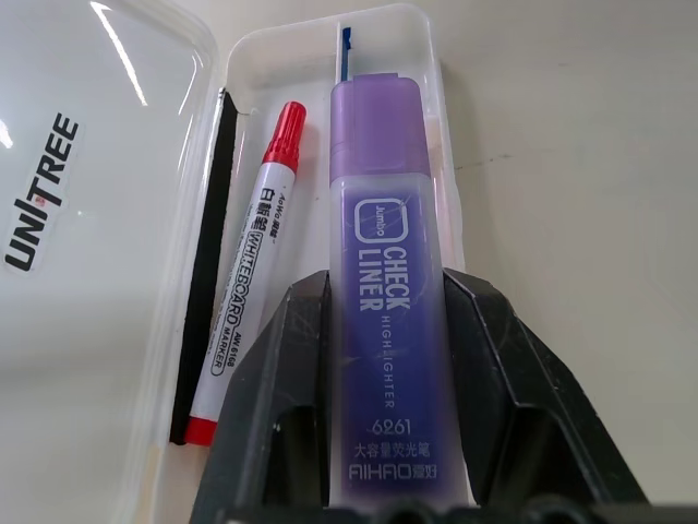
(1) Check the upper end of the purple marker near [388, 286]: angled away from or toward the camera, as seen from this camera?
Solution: away
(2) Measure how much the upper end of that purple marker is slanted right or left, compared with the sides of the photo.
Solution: 5° left
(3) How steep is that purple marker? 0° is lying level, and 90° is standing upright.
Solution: 1°
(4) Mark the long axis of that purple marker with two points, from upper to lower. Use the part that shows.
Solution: [370, 74] and [405, 509]
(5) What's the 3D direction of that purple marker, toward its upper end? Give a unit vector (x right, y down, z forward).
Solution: (-0.04, -0.92, 0.40)
